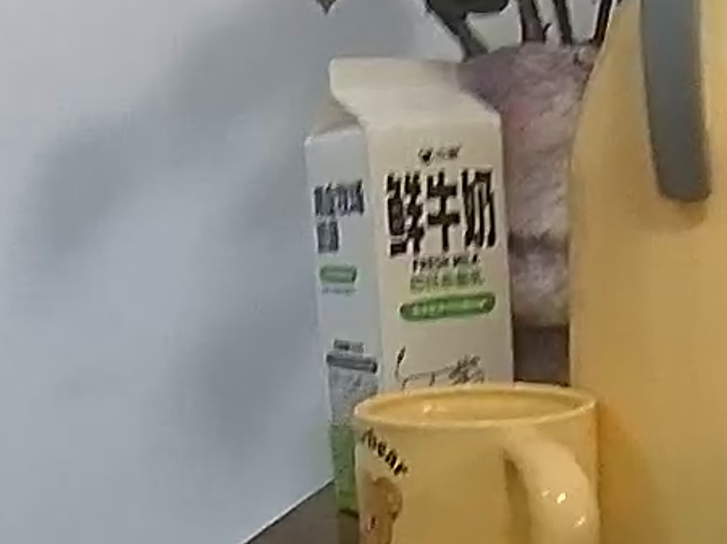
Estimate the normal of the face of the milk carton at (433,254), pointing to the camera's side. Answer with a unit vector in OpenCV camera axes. [0.41, -0.01, -0.91]
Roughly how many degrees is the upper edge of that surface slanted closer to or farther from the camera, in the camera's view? 1 degree farther from the camera
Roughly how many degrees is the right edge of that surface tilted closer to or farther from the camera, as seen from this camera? 27 degrees farther from the camera
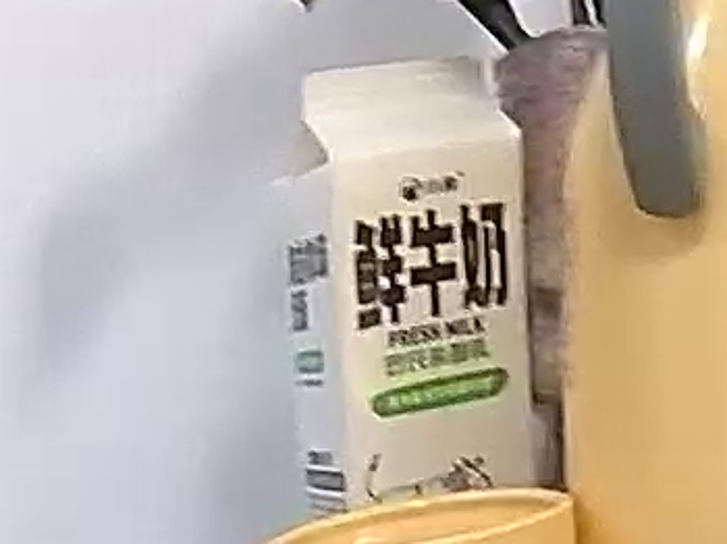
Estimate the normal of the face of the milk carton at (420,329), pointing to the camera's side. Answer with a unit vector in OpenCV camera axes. [0.26, -0.08, -0.96]
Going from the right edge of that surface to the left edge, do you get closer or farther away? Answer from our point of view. closer
